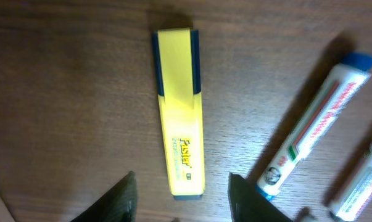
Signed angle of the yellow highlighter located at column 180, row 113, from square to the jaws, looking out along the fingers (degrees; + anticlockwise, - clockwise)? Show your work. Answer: Ends: lower column 188, row 199; upper column 173, row 29
Axis, upper to lower (right, down, forward): x=0.06, y=0.89, z=0.45
Fingers: x=0.00, y=-0.42, z=0.91
Result: 4
